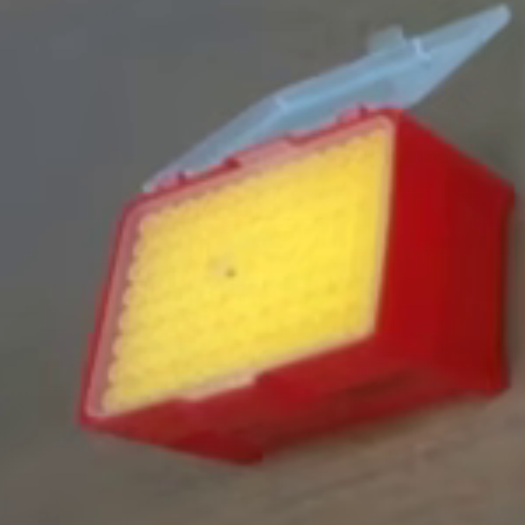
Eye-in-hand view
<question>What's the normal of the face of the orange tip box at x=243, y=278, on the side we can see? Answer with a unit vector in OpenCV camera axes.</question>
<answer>(-0.72, -0.38, -0.58)</answer>
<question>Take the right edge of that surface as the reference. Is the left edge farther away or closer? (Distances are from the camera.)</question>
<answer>Farther away</answer>
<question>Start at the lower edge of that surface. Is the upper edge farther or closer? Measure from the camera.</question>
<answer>Farther</answer>
